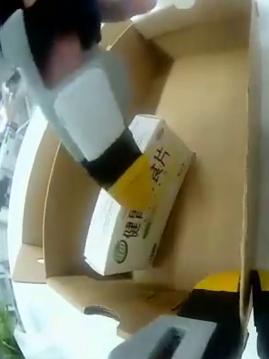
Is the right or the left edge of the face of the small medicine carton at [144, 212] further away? The right edge.
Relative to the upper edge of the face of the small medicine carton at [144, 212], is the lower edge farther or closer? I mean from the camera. Farther.
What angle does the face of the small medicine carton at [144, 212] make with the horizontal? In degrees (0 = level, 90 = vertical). 88°.
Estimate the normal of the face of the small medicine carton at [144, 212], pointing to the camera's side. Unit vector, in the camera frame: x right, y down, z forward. [0.66, 0.29, -0.69]
